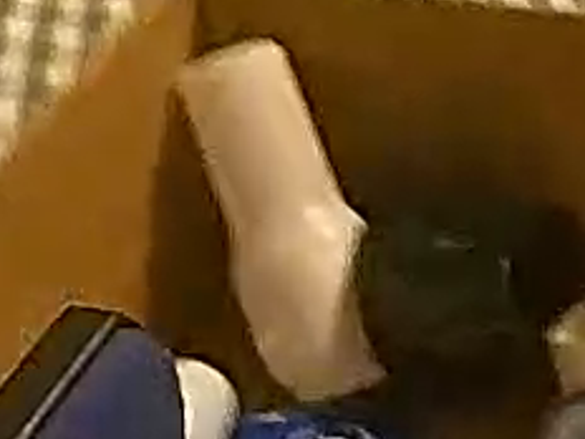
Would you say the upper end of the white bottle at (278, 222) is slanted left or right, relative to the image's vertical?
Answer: Left.
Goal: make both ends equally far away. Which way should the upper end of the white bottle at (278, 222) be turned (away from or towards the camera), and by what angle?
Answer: Turn it towards the camera by 10 degrees.
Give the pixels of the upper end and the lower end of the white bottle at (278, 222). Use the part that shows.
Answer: (235, 43) and (326, 400)
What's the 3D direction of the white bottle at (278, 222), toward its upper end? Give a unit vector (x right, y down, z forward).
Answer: x=-0.24, y=-0.96, z=0.17
